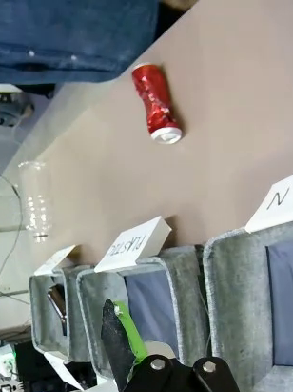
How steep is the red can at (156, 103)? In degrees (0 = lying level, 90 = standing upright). 1 degree
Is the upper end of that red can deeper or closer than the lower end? deeper
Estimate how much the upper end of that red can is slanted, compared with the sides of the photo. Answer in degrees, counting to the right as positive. -15
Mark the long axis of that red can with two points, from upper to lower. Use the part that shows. (145, 63) and (166, 144)
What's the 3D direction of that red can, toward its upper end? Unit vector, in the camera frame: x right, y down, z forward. [-0.15, -0.98, 0.13]
